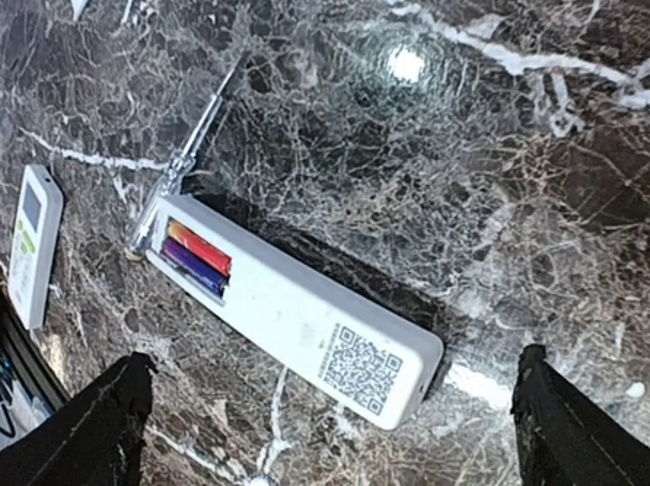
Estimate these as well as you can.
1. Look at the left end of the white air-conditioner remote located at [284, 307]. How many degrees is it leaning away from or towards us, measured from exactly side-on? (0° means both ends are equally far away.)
away from us by 33 degrees
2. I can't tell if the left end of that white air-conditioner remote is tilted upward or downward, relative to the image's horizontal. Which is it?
upward
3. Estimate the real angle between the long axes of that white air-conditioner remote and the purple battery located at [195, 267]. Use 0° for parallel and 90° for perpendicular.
2 degrees
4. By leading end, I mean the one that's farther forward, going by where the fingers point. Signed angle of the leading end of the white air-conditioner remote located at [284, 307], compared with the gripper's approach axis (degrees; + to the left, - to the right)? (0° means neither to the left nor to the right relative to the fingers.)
49
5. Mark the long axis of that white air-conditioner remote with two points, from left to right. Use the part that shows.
[154, 206] and [422, 399]
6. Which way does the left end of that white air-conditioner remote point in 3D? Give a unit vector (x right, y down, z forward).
(-0.74, -0.44, 0.50)
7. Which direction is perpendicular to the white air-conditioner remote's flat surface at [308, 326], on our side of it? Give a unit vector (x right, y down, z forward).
(-0.59, 0.11, -0.80)
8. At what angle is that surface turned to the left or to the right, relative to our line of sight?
to the left by 39 degrees
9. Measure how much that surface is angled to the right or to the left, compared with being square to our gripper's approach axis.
to the left by 39 degrees
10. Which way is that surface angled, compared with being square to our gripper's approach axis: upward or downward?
upward
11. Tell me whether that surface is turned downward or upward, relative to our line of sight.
downward
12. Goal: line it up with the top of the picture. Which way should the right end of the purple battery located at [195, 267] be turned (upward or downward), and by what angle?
turn it upward by 38 degrees
